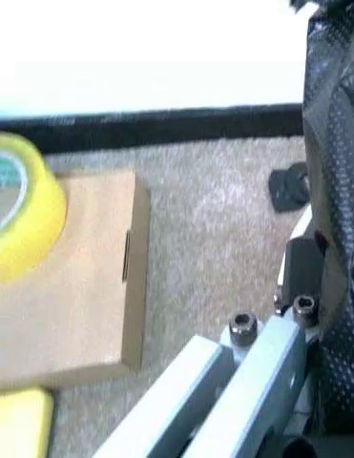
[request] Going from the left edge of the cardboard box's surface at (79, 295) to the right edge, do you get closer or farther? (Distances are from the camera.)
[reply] Closer
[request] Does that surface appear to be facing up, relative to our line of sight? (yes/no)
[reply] Yes
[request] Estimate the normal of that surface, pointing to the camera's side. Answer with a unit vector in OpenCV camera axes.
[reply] [-0.18, -0.48, -0.86]
